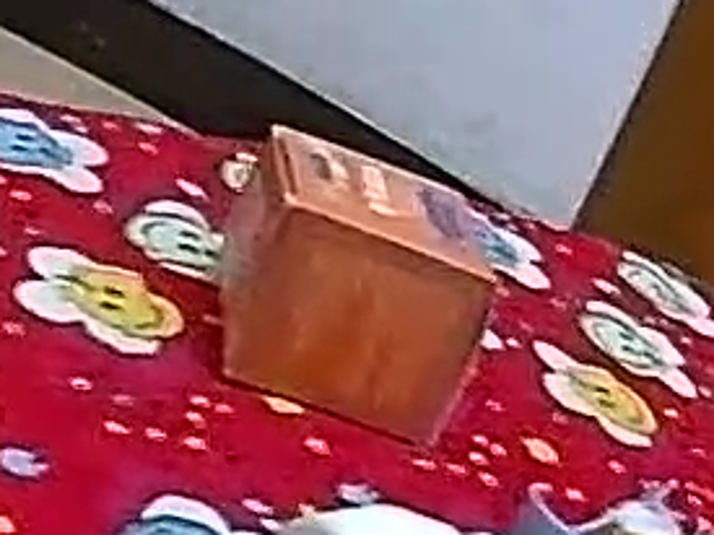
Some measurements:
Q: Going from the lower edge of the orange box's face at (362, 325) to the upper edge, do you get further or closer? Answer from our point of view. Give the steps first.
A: Normal (right, down, forward): [0.11, 0.42, -0.90]
Result: closer
